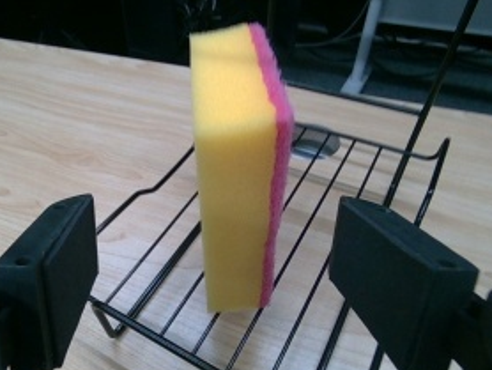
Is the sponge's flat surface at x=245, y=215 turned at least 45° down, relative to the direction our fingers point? No.
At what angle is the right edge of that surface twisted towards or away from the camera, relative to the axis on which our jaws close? Towards the camera by 2°.
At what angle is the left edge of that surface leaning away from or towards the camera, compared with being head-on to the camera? Towards the camera by 7°.
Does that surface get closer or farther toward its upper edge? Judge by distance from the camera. Closer.
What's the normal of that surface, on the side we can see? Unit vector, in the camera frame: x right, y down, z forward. (0.09, 0.67, -0.74)
